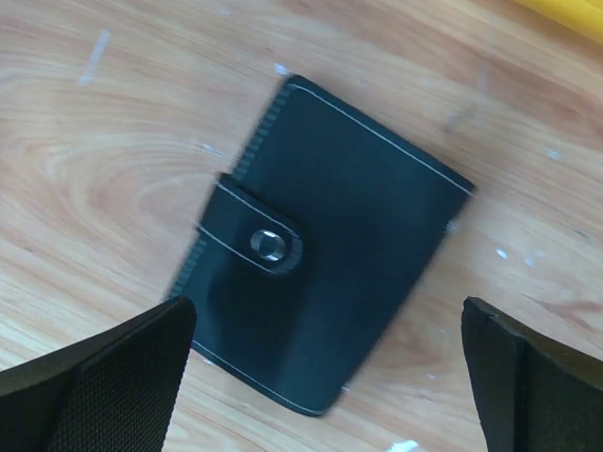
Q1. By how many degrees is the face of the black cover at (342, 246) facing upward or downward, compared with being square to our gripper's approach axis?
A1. Up by 38 deg

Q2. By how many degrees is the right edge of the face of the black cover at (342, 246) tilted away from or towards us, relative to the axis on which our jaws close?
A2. Towards by 3 deg

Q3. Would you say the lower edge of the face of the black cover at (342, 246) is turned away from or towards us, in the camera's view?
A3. Away

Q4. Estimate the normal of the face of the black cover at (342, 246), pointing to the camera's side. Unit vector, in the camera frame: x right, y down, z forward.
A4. [-0.16, 0.14, -0.98]

